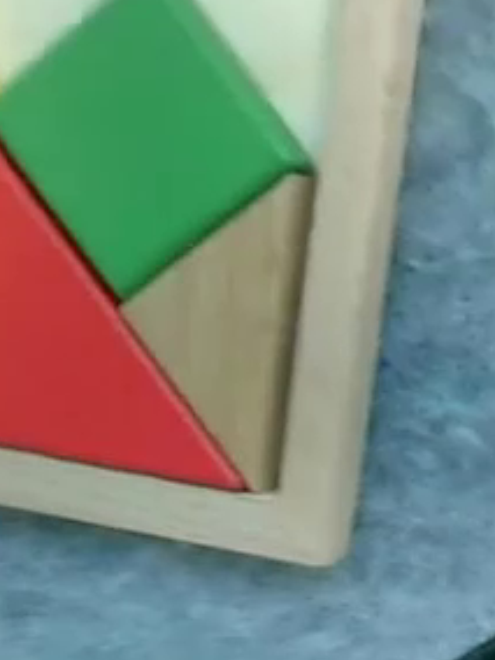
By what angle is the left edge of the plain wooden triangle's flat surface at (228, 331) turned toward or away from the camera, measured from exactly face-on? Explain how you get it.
Normal (right, down, forward): x=-0.39, y=0.06, z=-0.92
Result: Away from the camera by 24 deg.
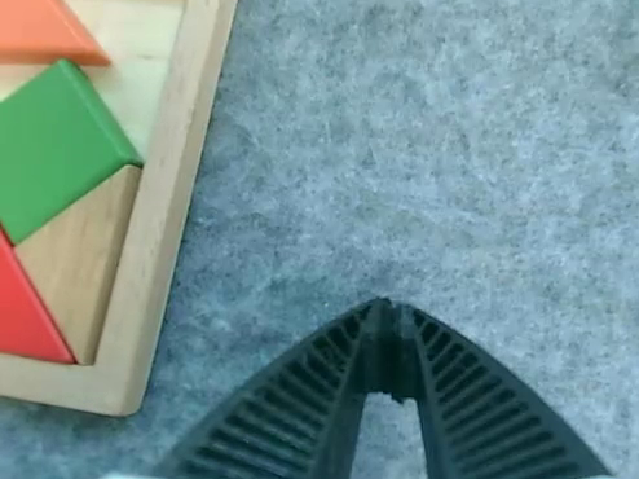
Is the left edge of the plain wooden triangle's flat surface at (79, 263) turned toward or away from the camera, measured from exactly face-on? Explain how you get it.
Normal (right, down, forward): x=-0.20, y=-0.12, z=-0.97
Result: Away from the camera.
